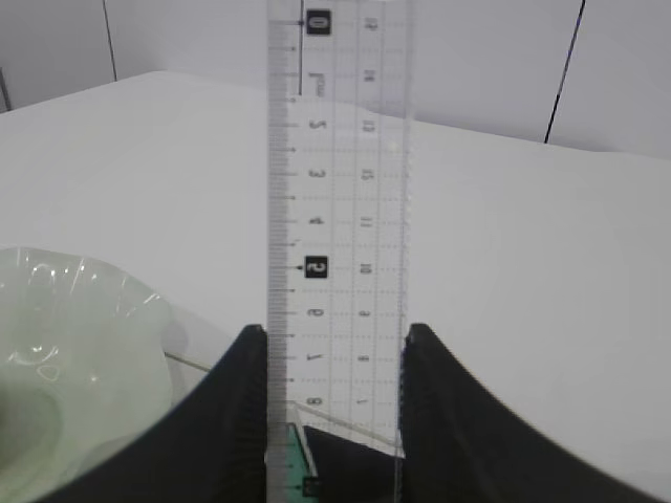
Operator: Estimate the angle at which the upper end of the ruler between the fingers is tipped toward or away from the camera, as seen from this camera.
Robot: 6° toward
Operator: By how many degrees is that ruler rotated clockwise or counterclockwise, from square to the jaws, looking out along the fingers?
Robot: 0°
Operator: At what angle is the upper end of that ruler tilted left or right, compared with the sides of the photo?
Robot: 0°
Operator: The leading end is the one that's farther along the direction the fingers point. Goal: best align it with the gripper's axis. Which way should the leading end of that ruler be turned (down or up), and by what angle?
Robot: Turn it 69° down
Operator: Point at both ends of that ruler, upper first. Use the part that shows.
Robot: [334, 0] and [337, 502]
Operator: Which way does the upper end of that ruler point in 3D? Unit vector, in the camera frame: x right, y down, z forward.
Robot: x=-0.01, y=-1.00, z=-0.10
